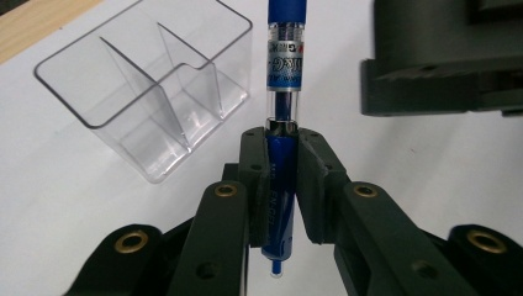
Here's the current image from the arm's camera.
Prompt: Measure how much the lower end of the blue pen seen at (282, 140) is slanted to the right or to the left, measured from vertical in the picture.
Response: 1° left.

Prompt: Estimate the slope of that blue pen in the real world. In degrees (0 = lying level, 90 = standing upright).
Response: 33°.

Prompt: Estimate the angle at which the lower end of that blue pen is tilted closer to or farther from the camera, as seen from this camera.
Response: 9° farther.

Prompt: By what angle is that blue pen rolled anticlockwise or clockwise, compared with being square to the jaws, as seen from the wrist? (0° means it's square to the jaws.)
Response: 1° clockwise.

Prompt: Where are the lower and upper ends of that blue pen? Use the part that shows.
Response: (279, 277) and (285, 0)

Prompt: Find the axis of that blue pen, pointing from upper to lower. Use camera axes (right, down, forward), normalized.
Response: x=-0.01, y=0.99, z=0.15

